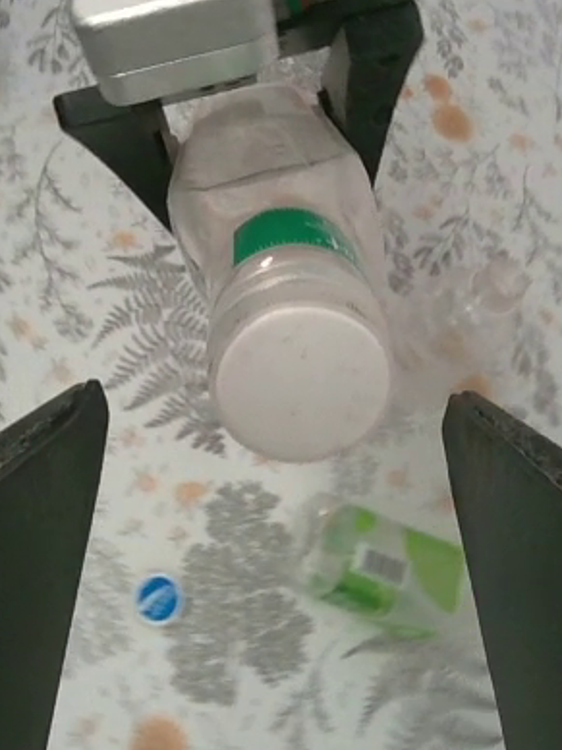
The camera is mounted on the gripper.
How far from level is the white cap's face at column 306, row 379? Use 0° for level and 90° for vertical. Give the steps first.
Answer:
Normal (right, down, forward): (0.12, 0.44, -0.89)
Up: (0.27, -0.35, -0.90)
Result: 47°.
